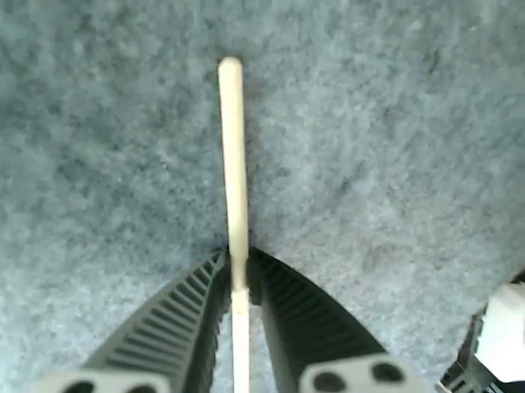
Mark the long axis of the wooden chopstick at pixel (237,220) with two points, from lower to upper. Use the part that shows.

(244,392) and (231,57)

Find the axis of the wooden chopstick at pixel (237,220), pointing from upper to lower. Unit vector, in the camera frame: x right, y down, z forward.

x=0.01, y=0.92, z=0.40

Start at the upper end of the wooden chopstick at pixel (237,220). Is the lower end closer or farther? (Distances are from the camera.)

Farther

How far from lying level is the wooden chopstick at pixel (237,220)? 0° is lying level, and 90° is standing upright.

6°

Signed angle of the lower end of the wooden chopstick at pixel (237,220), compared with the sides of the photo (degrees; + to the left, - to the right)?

-2

